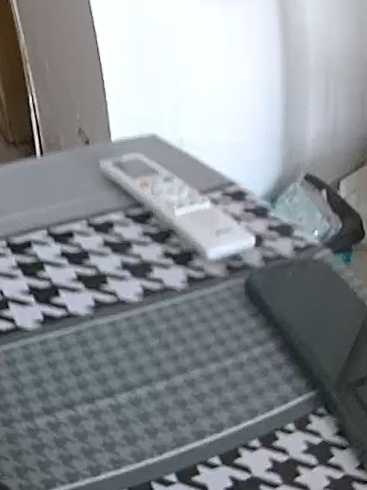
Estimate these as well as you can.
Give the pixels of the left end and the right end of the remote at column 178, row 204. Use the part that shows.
column 106, row 153 and column 245, row 260

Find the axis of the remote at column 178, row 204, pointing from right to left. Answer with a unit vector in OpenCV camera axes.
x=-0.54, y=-0.47, z=0.70

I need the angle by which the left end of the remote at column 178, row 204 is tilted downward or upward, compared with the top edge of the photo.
38 degrees up

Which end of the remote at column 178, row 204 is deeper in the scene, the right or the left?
Left

